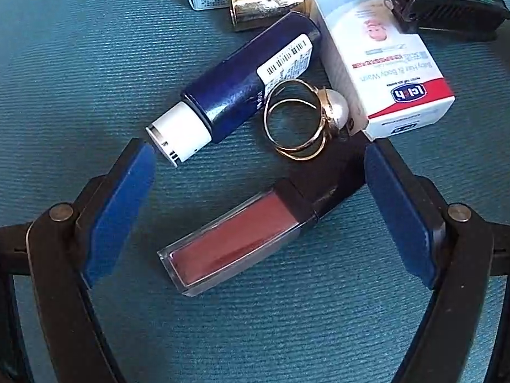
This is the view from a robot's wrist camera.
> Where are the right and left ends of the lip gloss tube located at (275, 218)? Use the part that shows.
(372, 144) and (172, 281)
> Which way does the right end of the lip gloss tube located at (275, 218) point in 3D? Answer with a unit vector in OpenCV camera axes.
x=0.82, y=-0.56, z=0.13
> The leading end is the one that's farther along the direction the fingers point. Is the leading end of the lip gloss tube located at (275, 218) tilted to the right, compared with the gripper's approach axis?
Yes.
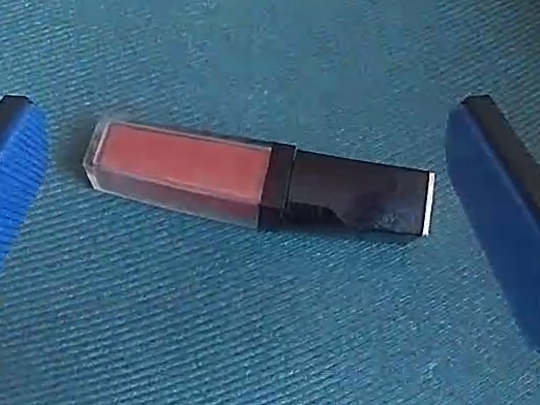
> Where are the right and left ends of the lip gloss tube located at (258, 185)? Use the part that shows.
(431, 210) and (86, 149)
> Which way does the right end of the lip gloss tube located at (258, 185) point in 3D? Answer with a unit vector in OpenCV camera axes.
x=0.98, y=0.18, z=-0.06
